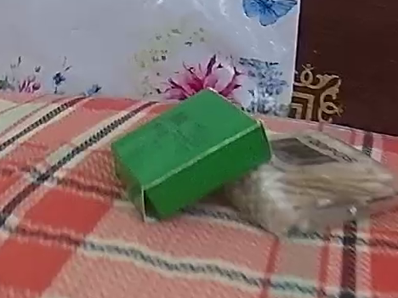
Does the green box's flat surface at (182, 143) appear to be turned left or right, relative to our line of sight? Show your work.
Normal (right, down, forward): [-0.38, -0.76, -0.53]
Result: left

